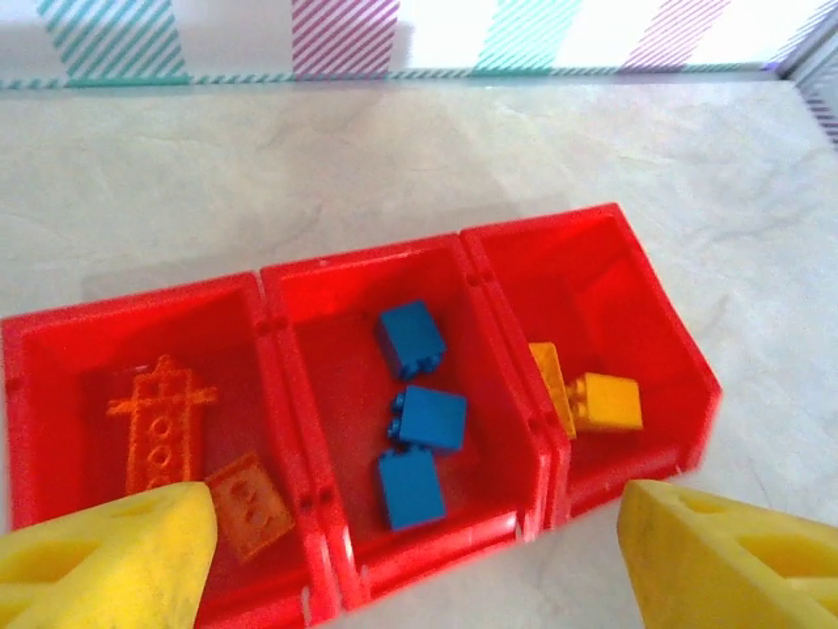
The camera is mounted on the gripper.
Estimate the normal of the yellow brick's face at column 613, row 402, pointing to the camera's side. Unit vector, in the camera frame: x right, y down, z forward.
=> x=0.20, y=-0.41, z=-0.89
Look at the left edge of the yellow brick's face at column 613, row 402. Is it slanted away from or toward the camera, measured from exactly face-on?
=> toward the camera
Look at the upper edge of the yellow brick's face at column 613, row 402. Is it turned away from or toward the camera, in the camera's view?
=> away from the camera
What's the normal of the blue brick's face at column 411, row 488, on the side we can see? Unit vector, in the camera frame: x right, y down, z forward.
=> x=0.20, y=-0.43, z=-0.88
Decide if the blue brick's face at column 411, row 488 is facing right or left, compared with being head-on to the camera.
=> right
